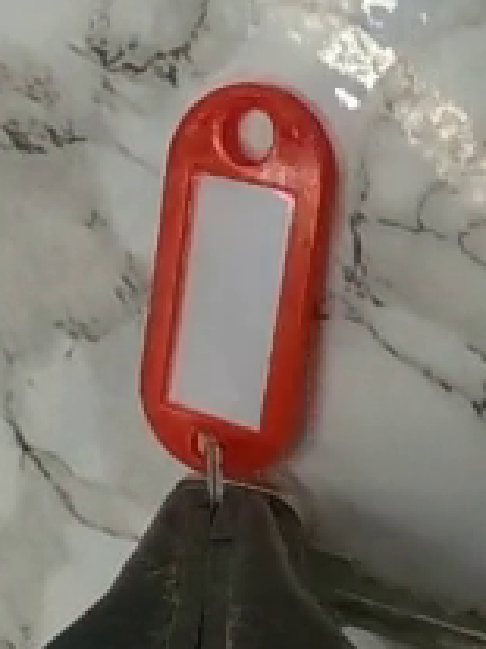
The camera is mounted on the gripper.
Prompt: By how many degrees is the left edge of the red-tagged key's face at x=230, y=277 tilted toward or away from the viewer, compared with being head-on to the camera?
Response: away by 30°

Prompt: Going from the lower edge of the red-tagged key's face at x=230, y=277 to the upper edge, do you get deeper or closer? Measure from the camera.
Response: closer

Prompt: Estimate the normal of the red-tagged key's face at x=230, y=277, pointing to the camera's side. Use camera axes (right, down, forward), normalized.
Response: x=-0.49, y=0.18, z=-0.85

